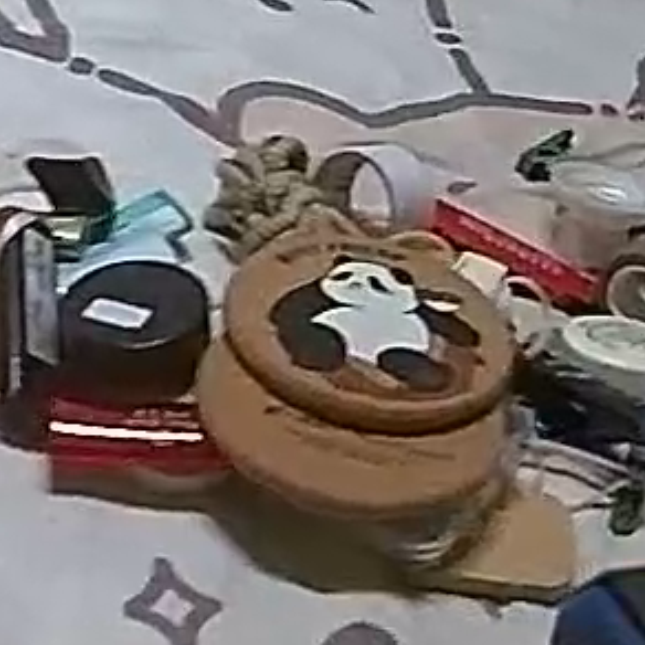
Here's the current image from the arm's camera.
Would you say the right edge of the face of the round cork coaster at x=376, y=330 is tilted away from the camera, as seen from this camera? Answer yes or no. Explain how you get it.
Normal (right, down, forward): [0.20, -0.80, -0.56]
Result: yes

